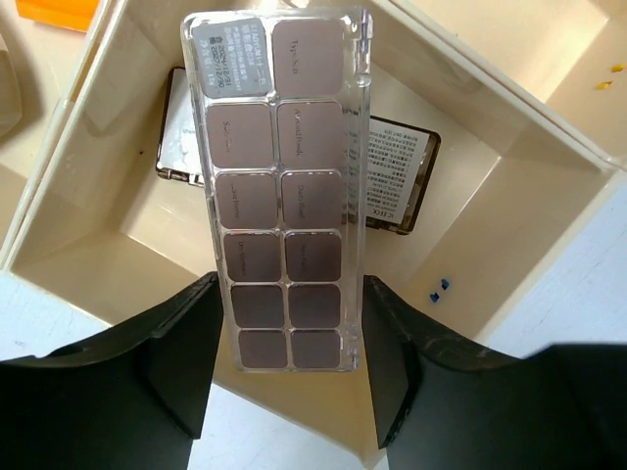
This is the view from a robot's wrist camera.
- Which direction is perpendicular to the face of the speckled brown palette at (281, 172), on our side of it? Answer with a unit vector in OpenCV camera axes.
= x=0.00, y=0.41, z=-0.91
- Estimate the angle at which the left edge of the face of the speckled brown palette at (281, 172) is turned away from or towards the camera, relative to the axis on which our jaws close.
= 0 deg
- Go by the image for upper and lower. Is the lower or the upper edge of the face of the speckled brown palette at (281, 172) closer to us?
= The upper edge
